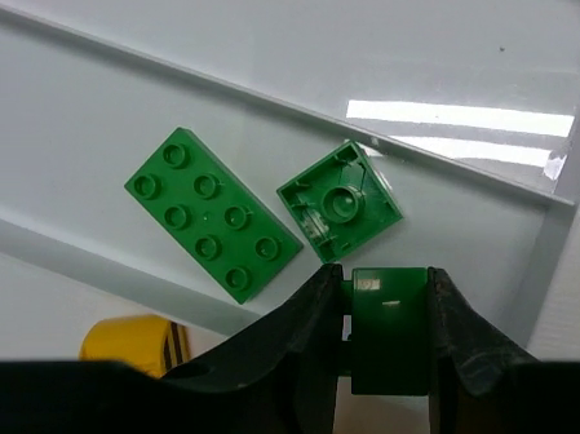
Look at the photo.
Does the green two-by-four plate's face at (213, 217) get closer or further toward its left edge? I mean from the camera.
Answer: further
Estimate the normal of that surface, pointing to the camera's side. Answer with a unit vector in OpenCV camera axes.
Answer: x=-0.25, y=0.04, z=-0.97
